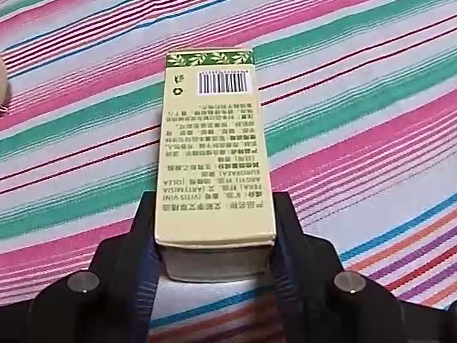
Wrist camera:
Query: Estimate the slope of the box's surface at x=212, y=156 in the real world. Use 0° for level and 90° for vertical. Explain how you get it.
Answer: Normal (right, down, forward): x=-0.01, y=-0.54, z=-0.84
Up: x=-0.18, y=-0.53, z=-0.83
Result: 10°
